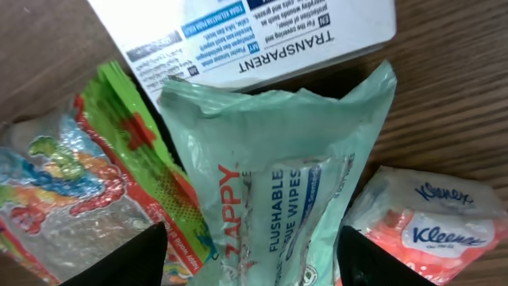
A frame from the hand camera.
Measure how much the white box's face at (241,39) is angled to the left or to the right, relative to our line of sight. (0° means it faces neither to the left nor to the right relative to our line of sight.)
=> 8° to the left
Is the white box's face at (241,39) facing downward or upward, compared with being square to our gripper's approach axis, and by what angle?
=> 9° downward
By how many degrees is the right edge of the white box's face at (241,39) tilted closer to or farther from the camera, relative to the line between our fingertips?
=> 5° closer to the camera
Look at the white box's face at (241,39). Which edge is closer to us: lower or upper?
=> the upper edge
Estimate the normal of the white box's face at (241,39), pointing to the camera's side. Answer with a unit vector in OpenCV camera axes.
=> [-0.09, 0.56, -0.83]
